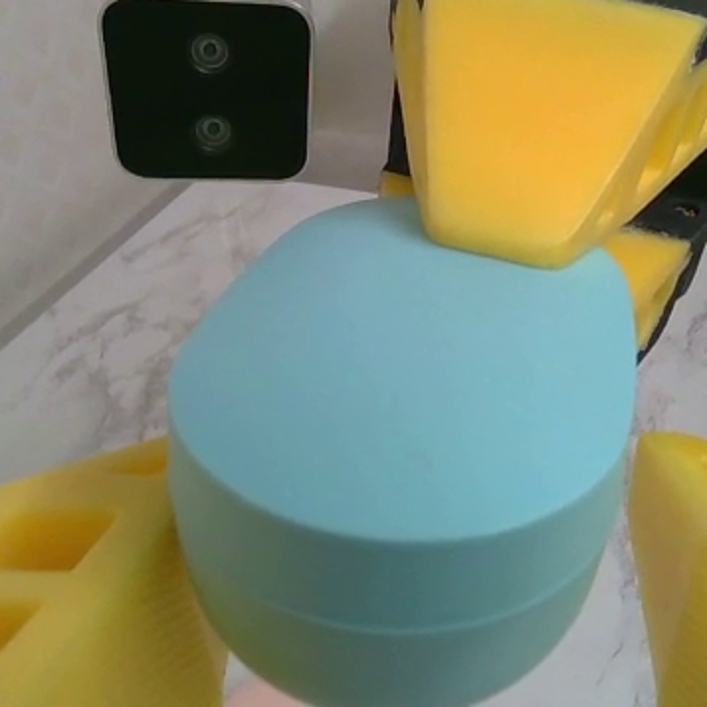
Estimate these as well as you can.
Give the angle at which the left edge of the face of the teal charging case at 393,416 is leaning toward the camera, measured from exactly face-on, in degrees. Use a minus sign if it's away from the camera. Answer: 3
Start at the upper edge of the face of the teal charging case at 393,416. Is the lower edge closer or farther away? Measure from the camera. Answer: closer
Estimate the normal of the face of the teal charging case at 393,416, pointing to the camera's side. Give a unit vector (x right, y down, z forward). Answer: (0.01, -0.74, -0.67)
